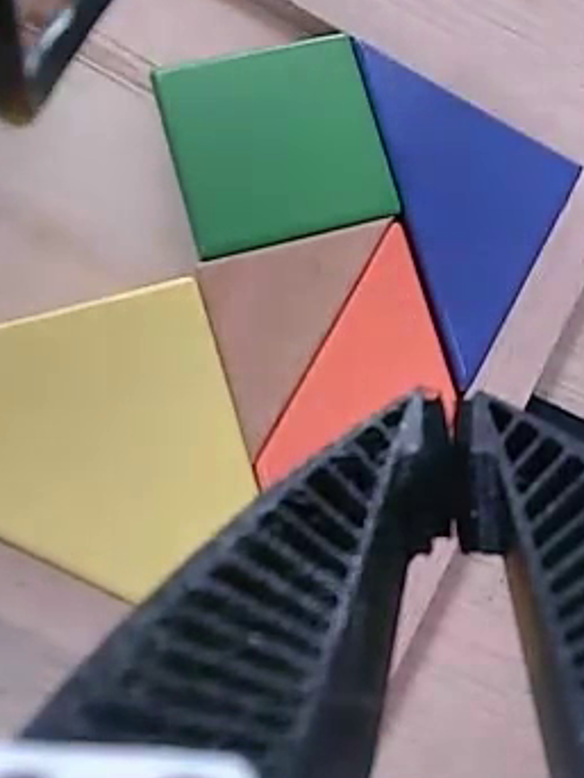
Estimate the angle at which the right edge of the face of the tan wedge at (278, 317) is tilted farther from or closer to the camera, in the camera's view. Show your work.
Normal (right, down, forward): (0.02, -0.16, -0.99)
Result: 1° farther
